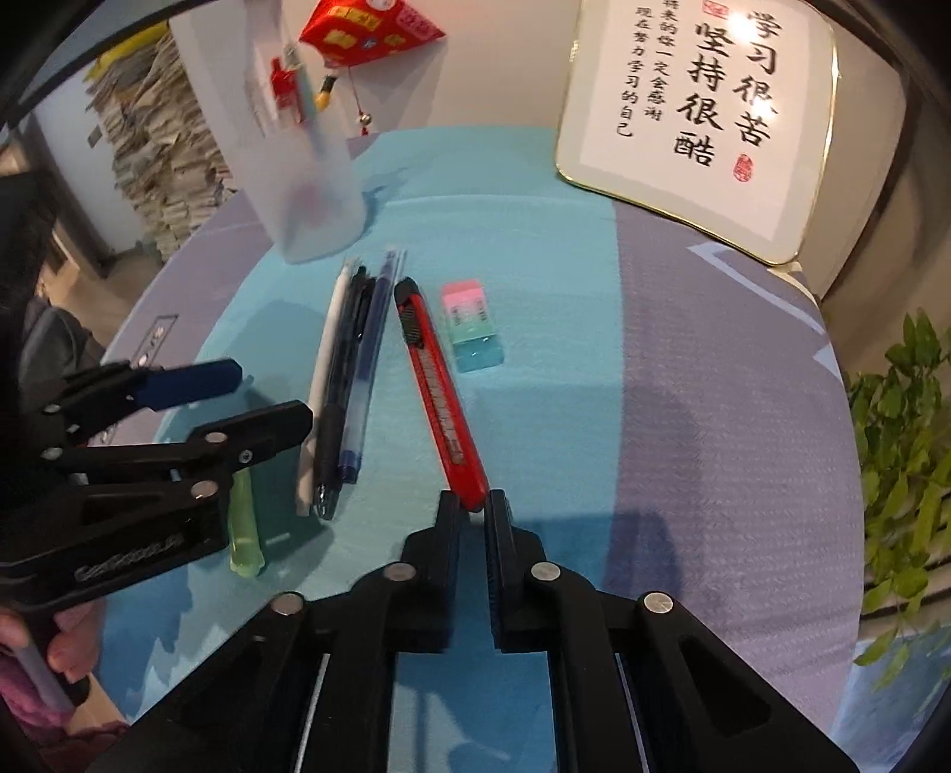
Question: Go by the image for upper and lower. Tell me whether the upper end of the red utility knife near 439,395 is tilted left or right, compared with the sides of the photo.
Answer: Left.

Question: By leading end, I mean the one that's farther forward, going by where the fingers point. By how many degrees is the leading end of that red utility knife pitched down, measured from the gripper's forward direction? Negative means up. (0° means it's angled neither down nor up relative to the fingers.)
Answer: -48

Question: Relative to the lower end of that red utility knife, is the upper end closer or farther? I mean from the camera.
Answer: Farther.

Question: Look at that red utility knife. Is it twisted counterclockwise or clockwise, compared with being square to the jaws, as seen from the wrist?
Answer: Counterclockwise.

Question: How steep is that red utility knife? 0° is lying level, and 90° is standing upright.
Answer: 3°.

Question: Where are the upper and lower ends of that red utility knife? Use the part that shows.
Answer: 403,279 and 478,511

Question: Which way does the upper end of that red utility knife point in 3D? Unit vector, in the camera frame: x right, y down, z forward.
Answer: [-0.32, -0.82, 0.48]

